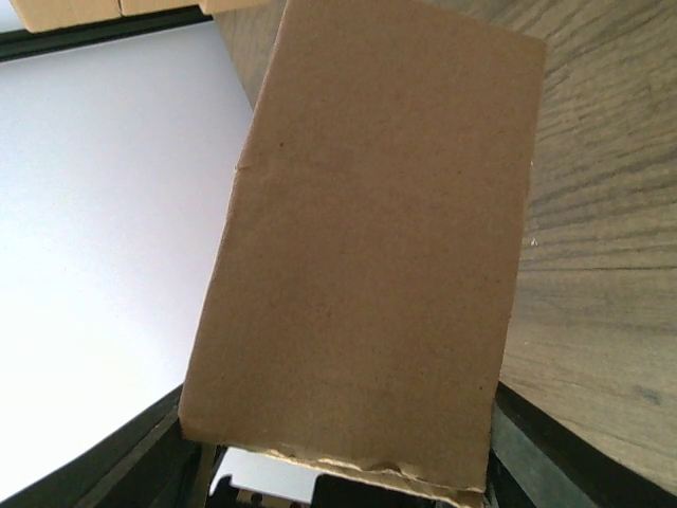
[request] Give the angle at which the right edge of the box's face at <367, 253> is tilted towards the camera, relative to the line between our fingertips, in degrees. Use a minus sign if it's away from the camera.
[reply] -5
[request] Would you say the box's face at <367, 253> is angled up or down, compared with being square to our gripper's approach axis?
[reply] up
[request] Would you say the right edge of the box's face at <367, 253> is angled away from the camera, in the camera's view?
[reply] yes
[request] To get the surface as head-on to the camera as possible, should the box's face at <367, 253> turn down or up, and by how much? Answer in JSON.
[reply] {"turn": "down", "degrees": 10}
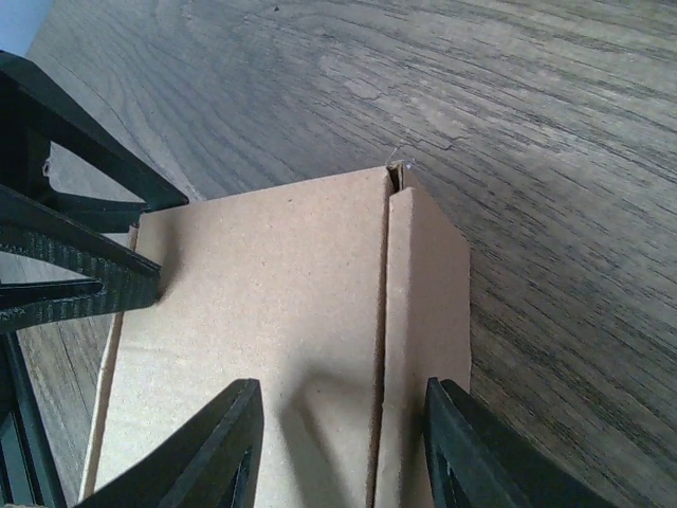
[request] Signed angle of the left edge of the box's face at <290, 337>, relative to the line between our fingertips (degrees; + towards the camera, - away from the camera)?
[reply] -31
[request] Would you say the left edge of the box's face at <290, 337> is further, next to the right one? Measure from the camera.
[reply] yes
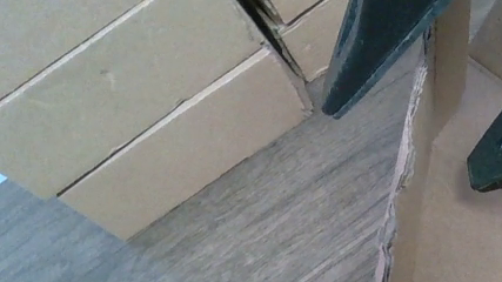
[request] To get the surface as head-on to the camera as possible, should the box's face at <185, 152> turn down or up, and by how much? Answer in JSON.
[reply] {"turn": "up", "degrees": 33}
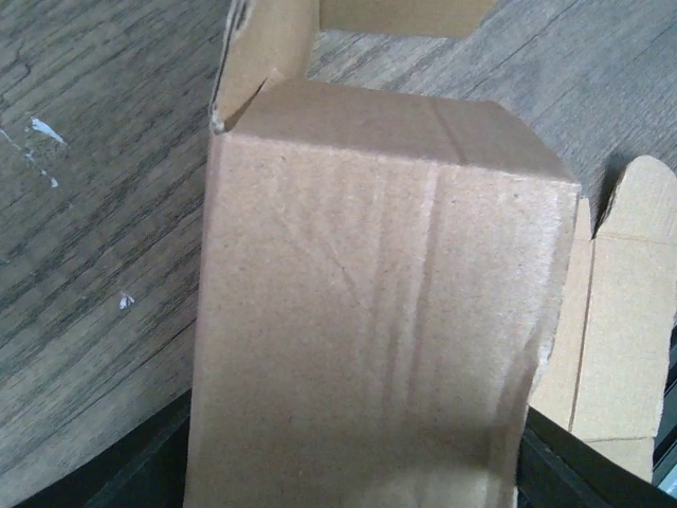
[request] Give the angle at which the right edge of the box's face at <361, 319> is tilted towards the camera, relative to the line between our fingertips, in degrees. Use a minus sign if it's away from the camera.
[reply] -4
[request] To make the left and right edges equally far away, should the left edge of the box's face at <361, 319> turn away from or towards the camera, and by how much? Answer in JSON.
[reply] {"turn": "away", "degrees": 6}
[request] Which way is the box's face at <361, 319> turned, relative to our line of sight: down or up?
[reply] down
